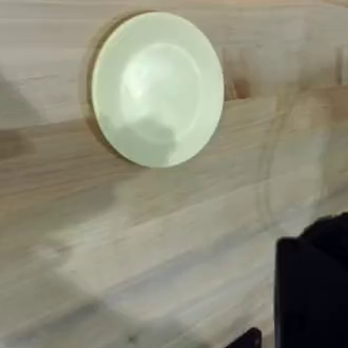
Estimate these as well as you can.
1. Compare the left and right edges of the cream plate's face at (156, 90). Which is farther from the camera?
the right edge
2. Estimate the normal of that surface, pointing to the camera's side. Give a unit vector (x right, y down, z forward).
(0.53, 0.24, -0.81)
